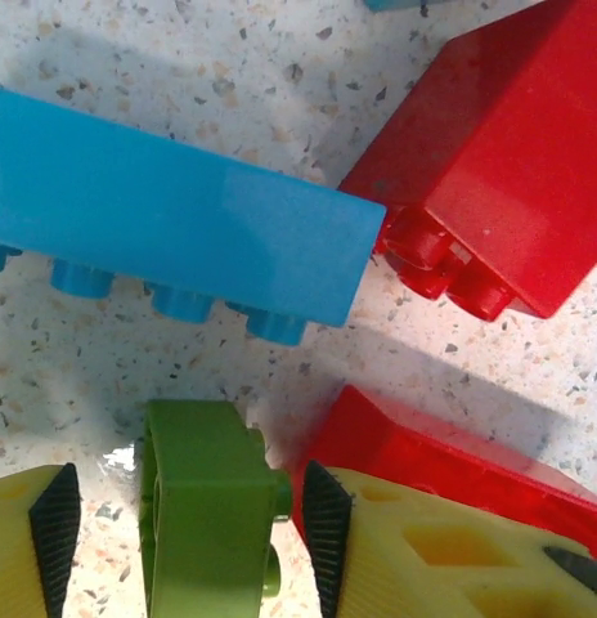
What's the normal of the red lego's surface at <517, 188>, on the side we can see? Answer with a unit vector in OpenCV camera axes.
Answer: x=0.33, y=0.26, z=-0.91
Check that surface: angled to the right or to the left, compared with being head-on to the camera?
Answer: To the right.
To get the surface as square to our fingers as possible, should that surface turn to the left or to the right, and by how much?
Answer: Turn it to the left by 9 degrees.
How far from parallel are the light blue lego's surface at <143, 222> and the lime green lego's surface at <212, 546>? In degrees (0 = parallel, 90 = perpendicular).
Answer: 1 degree.
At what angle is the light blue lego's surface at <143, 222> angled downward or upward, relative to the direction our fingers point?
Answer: Upward by 11 degrees.
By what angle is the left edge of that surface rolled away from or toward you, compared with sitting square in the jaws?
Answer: Toward me by 9 degrees.
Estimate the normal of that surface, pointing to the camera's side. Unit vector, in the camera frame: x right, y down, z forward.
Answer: x=0.34, y=0.27, z=-0.90
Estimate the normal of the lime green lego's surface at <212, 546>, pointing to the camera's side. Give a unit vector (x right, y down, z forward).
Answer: x=0.33, y=0.25, z=-0.91
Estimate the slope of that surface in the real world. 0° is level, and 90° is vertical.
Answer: 1 degree.
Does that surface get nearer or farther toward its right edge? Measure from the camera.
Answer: Farther.
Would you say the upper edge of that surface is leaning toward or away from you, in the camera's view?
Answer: Toward me.
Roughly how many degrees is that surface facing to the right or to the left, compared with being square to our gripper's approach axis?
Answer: To the right by 8 degrees.
